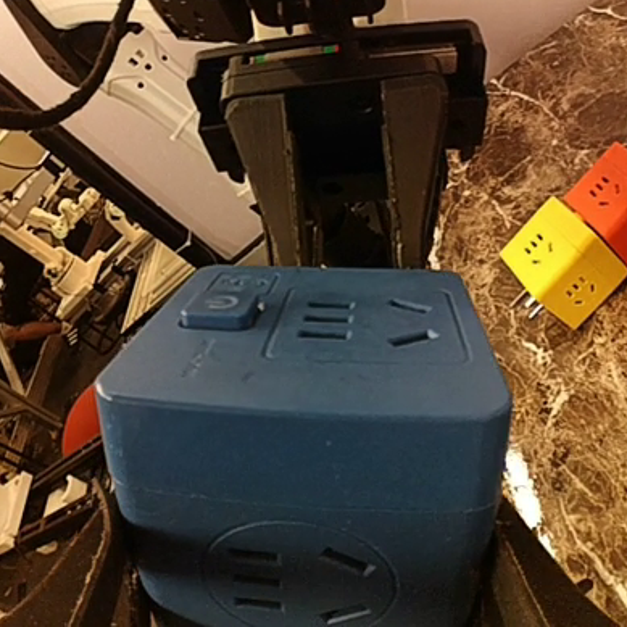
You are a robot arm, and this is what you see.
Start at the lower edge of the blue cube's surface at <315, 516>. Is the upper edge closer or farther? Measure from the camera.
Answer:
closer
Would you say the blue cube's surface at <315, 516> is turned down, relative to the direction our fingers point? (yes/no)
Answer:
no
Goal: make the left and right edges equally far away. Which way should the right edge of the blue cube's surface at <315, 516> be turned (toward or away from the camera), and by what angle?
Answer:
turn it 7° away from the camera
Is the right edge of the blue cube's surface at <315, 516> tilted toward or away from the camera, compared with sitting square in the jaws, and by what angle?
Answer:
4° toward the camera
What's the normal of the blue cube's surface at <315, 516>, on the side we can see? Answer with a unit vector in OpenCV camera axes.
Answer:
x=-0.09, y=0.34, z=-0.93
